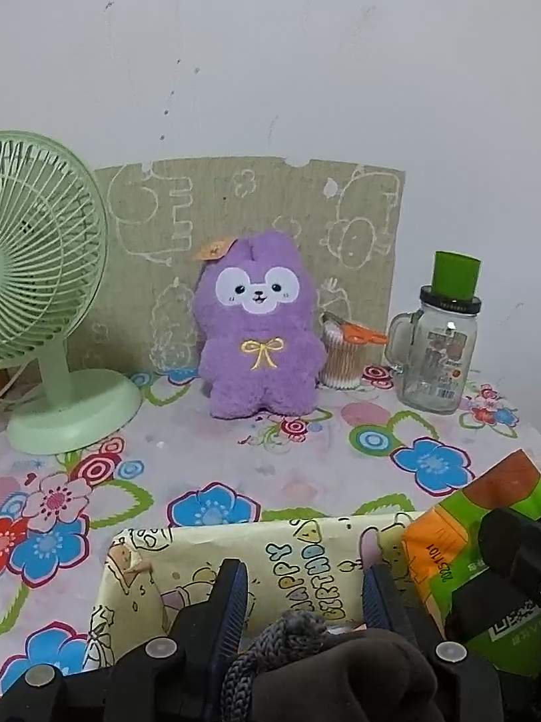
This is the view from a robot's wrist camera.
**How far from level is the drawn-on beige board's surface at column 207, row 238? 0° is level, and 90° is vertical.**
89°

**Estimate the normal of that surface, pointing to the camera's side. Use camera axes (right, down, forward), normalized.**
[0.09, 0.38, -0.92]

